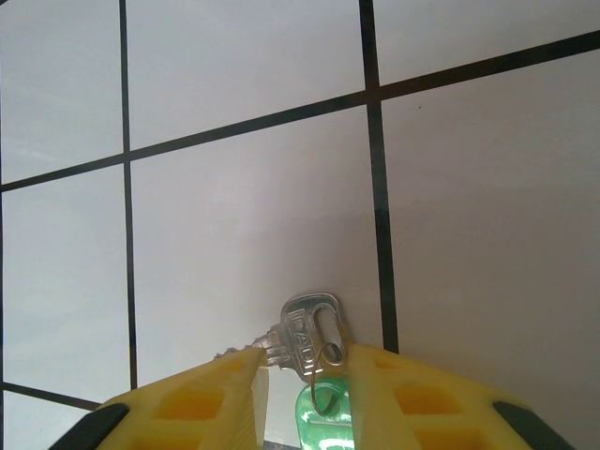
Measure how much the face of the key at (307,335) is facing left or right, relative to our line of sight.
30 deg left

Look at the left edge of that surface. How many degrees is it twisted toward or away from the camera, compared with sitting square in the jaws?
30 deg away

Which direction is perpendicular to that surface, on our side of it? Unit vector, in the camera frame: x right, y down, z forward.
(-0.51, -0.06, -0.86)

